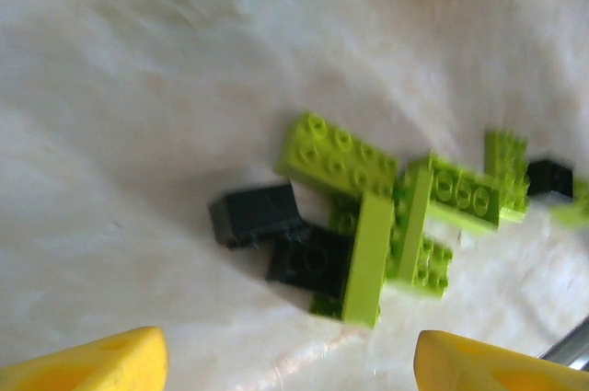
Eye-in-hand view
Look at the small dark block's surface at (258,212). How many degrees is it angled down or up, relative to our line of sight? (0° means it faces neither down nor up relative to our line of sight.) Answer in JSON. {"direction": "up", "degrees": 9}
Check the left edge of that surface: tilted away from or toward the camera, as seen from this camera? Toward
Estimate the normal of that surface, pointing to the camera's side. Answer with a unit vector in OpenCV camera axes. x=0.42, y=-0.19, z=-0.89
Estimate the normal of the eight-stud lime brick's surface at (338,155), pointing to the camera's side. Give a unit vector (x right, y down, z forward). x=0.41, y=-0.15, z=-0.90
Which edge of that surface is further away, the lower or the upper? Upper
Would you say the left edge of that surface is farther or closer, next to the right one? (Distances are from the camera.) Closer
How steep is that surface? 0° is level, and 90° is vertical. 3 degrees
